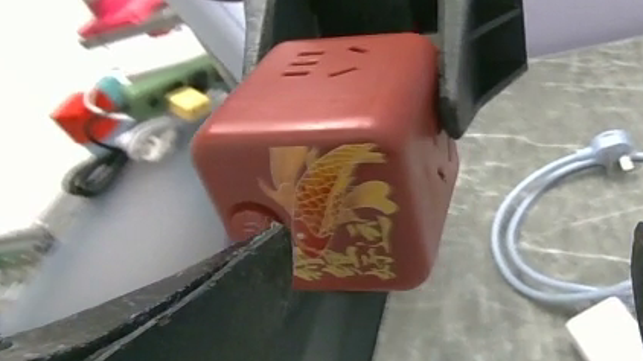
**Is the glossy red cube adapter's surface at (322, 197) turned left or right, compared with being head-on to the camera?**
left

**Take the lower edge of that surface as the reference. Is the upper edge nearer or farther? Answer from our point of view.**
nearer

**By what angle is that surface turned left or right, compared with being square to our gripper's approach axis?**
left by 5°

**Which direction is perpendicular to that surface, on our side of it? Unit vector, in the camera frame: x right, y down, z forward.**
x=-0.30, y=0.57, z=-0.76

